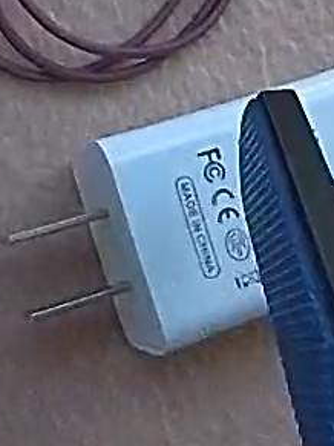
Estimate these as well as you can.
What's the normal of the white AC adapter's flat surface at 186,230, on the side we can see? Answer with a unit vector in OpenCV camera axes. x=0.32, y=-0.05, z=-0.95
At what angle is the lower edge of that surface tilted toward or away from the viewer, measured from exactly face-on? 3 deg toward
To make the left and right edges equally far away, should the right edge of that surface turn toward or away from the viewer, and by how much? turn it 20 deg toward the viewer
